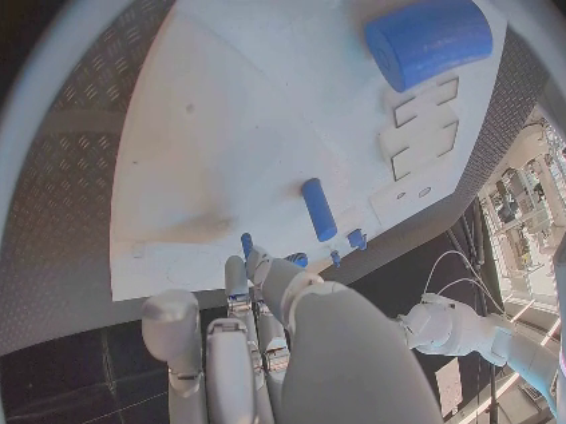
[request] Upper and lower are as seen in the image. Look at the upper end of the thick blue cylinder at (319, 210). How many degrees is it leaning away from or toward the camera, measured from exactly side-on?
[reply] away by 32°
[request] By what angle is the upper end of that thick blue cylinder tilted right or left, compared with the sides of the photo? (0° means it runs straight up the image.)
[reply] left by 20°
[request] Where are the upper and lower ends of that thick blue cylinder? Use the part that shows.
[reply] (308, 180) and (329, 239)
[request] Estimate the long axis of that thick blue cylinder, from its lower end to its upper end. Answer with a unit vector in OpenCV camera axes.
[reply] [-0.28, -0.77, 0.58]
